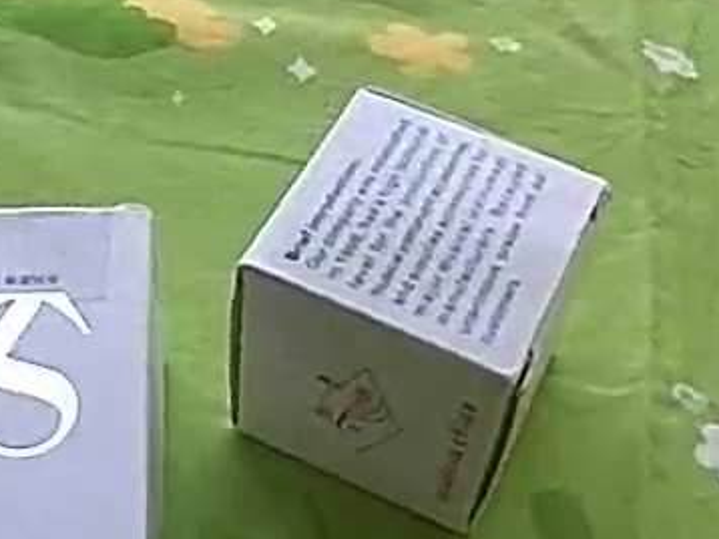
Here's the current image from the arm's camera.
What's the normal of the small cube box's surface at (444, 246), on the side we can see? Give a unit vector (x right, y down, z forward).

[0.07, -0.64, -0.76]

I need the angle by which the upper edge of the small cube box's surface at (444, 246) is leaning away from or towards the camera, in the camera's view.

41° away.

